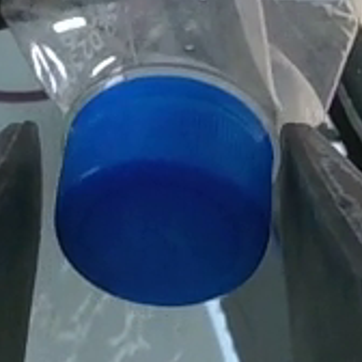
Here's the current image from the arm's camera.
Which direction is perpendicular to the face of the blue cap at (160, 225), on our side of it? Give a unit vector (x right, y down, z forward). (-0.02, 0.53, -0.85)
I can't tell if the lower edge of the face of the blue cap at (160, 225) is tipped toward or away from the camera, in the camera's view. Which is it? Away from the camera.
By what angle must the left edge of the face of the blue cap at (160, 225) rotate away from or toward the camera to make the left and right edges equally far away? Turn it toward the camera by 3 deg.
